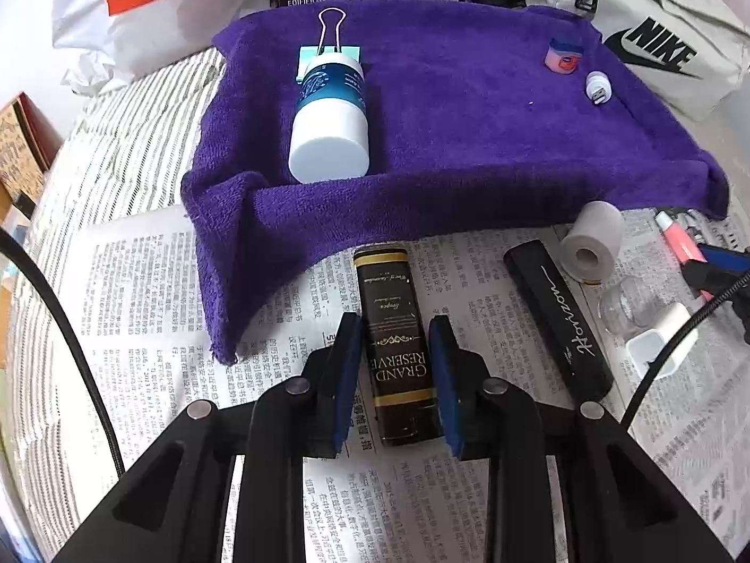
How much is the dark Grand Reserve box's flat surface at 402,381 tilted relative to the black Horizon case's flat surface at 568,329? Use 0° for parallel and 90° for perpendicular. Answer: 4 degrees
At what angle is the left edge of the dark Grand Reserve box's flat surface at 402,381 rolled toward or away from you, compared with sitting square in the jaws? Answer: Toward me by 2 degrees
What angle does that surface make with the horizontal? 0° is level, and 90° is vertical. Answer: 5 degrees
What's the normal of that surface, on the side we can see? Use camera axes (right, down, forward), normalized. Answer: (-0.01, -0.32, -0.95)
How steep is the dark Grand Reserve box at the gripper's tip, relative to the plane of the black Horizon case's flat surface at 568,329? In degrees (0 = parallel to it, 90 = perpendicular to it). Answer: 2 degrees
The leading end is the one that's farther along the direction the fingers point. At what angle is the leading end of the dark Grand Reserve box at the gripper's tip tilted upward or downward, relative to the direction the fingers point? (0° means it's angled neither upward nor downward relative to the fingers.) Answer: Upward by 48 degrees
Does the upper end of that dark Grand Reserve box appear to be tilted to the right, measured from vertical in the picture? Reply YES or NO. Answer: NO
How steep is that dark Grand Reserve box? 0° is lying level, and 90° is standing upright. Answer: 3 degrees
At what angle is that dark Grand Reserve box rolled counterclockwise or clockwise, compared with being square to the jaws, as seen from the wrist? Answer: Counterclockwise by 12 degrees
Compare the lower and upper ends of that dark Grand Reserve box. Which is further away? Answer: The upper end
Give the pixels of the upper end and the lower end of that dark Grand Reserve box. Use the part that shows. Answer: 380,245 and 412,443
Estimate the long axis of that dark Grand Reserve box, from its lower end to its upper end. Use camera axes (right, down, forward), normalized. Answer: (-0.13, -0.93, 0.33)
